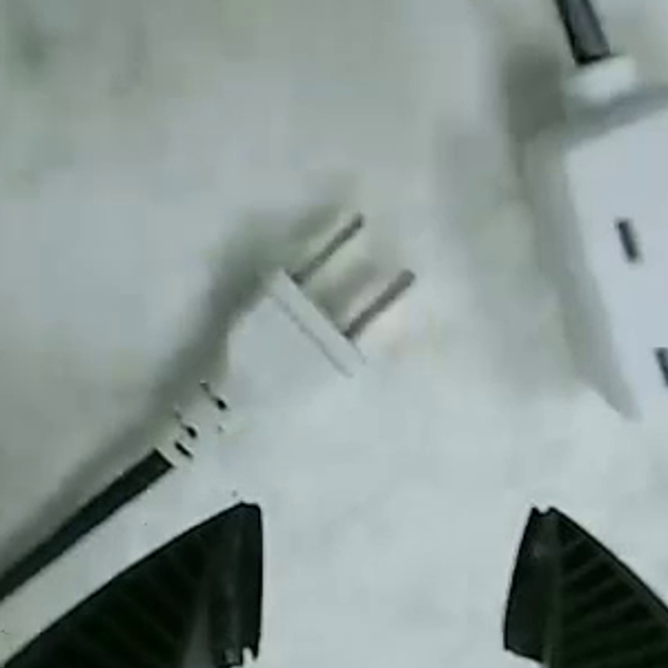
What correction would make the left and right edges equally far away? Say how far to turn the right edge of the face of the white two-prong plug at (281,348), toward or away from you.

turn it 3° away from me

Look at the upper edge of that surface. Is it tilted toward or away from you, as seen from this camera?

toward me

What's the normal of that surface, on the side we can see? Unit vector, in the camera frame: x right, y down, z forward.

[0.01, 0.22, -0.97]

